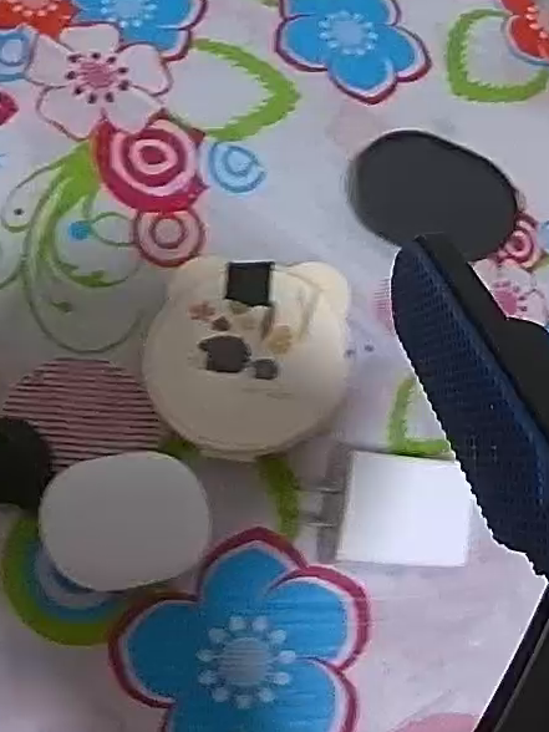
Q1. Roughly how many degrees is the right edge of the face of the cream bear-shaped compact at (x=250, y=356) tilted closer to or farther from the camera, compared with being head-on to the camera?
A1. 6° closer to the camera

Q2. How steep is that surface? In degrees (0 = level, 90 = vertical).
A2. 13°

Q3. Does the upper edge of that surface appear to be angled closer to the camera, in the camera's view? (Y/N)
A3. N

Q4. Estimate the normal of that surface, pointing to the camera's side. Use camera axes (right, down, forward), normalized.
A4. x=-0.07, y=-0.36, z=-0.93

